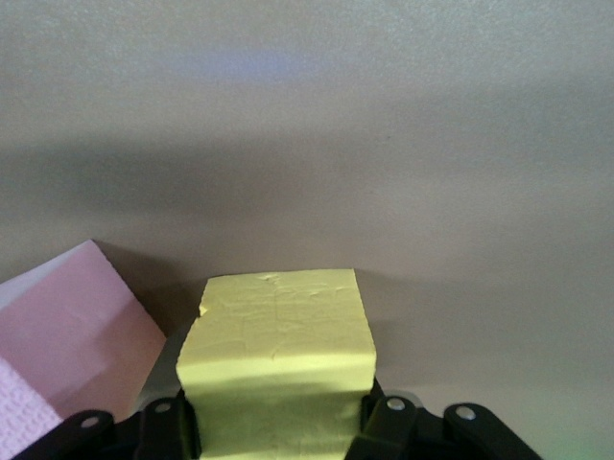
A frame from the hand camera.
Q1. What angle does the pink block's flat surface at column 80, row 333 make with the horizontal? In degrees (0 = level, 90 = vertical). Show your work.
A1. Normal (right, down, forward): [0.89, -0.44, -0.15]
Up: [-0.01, 0.38, -0.93]
Result: 88 degrees

